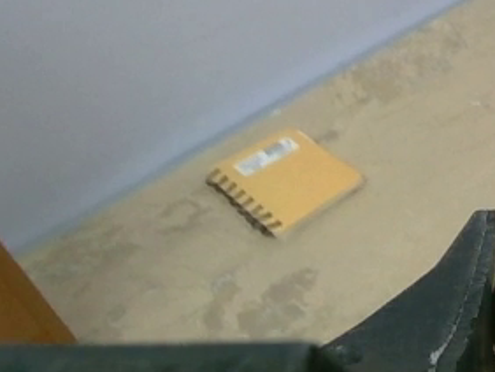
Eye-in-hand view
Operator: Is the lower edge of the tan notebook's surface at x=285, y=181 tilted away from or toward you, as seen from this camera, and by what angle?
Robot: 48° toward
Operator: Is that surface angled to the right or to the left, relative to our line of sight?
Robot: left
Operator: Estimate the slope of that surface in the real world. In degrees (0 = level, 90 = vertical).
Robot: 3°
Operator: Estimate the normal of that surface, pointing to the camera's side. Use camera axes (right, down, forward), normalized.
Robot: x=-0.24, y=-0.73, z=-0.64
